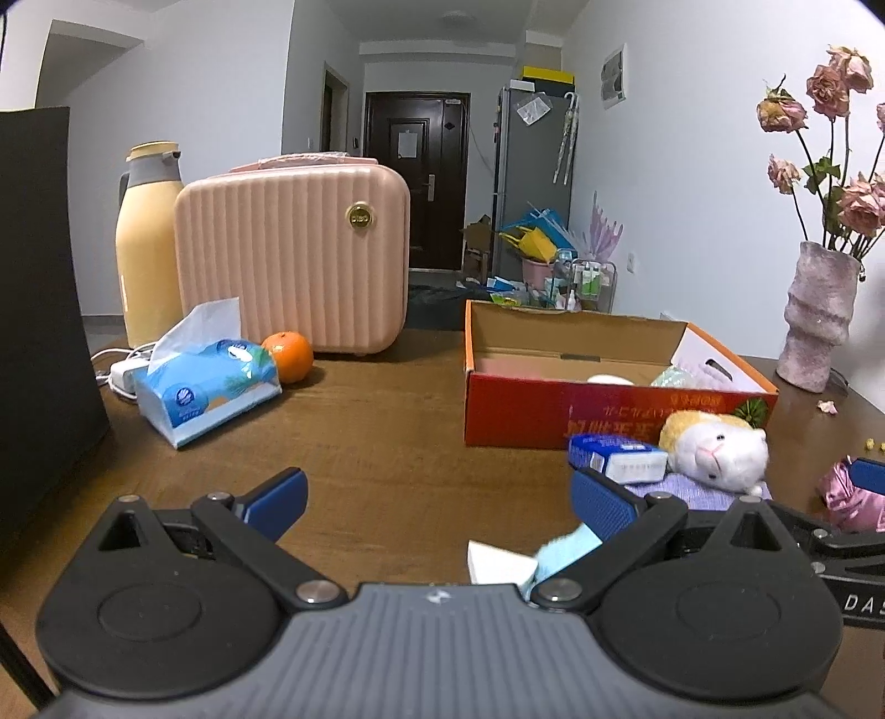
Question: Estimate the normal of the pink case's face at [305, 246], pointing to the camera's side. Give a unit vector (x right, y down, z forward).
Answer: [0.01, 0.39, -0.92]

